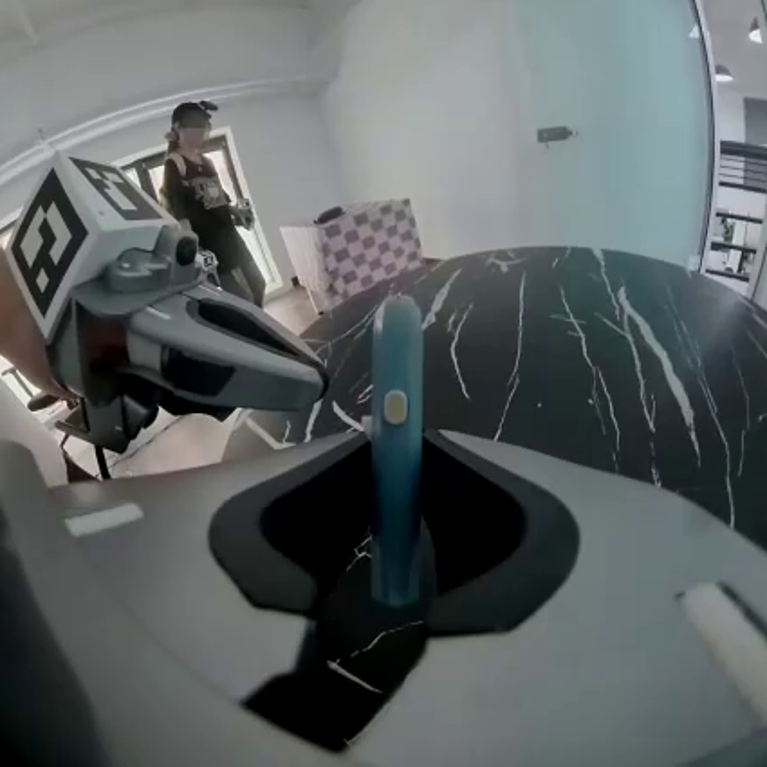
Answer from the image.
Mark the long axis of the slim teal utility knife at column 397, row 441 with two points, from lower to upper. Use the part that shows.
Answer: column 397, row 605 and column 397, row 296
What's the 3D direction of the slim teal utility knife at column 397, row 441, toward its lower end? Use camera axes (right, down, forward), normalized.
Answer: x=-0.01, y=1.00, z=0.10
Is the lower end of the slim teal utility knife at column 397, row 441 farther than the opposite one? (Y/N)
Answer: Y
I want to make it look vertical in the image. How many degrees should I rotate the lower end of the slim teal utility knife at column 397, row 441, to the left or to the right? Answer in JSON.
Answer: {"turn": "none", "degrees": 0}
